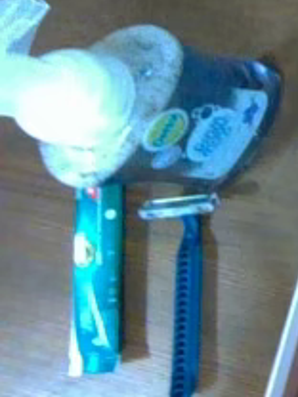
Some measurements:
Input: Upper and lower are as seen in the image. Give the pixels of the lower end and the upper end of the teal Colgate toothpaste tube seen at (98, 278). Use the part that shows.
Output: (95, 375) and (100, 187)
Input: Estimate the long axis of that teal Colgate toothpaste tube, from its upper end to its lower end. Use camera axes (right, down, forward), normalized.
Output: x=0.06, y=1.00, z=-0.07
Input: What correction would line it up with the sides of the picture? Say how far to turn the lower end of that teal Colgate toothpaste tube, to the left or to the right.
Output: turn it right by 1°
